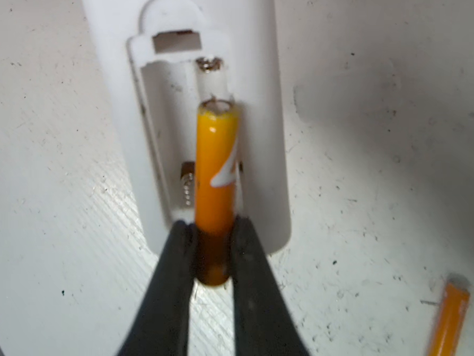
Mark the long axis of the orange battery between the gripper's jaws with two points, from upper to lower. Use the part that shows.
(217, 99) and (213, 285)

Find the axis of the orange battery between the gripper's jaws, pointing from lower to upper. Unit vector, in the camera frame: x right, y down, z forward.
x=0.04, y=-0.88, z=-0.48

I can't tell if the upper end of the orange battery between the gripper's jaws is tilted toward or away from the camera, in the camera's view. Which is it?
Toward the camera.

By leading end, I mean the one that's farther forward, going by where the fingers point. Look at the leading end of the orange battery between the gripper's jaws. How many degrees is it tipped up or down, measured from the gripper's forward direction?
71° up.

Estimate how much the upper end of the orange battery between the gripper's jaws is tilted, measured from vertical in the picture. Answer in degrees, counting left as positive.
-1

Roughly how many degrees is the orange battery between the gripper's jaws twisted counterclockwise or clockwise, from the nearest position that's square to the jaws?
1° clockwise.

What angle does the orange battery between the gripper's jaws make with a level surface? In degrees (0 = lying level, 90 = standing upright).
23°.

